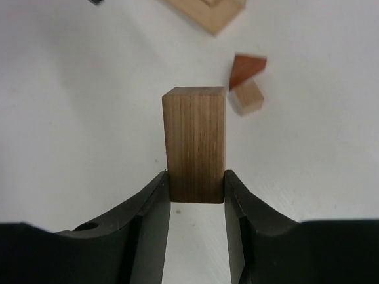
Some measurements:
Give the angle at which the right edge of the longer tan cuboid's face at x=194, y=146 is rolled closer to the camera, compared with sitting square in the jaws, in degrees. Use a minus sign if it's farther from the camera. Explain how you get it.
Normal (right, down, forward): (-0.11, 0.28, -0.96)
Line between the fingertips: (1.00, -0.01, -0.07)
Result: 2

